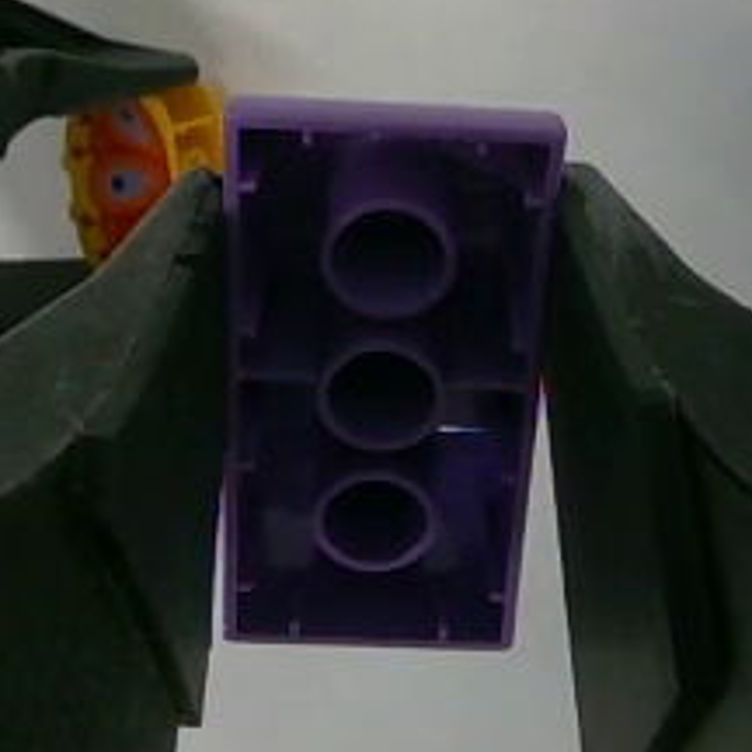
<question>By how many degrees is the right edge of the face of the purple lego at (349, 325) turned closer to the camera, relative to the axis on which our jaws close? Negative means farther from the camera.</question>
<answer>0</answer>
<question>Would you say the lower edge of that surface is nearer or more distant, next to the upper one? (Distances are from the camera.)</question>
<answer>more distant</answer>
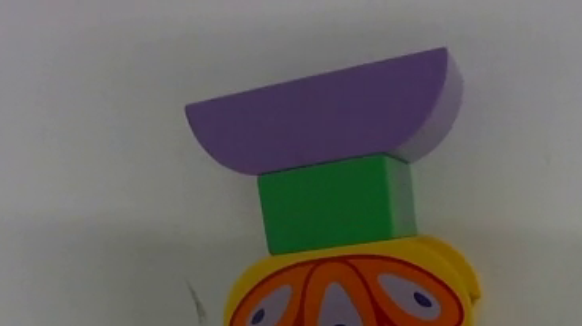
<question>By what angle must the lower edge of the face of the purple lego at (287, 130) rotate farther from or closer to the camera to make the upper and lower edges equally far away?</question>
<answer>turn it 7° farther from the camera</answer>
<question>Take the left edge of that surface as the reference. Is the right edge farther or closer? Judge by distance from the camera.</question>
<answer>closer</answer>
